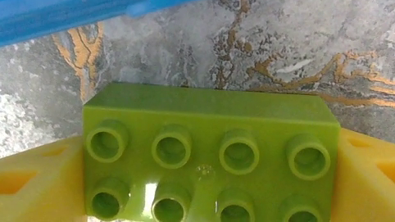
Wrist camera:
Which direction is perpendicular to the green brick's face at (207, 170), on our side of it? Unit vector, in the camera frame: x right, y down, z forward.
x=-0.09, y=0.33, z=-0.94
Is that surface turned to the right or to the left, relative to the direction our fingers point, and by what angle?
5 deg left
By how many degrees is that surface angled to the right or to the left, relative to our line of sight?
4 deg left
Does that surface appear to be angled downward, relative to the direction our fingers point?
no
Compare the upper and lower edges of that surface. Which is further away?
lower
